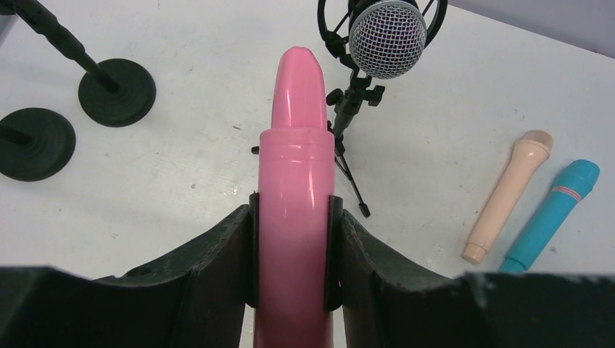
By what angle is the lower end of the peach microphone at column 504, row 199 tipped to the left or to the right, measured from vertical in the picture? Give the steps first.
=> Ends: lower column 470, row 262; upper column 541, row 130
Result: 28 degrees left.
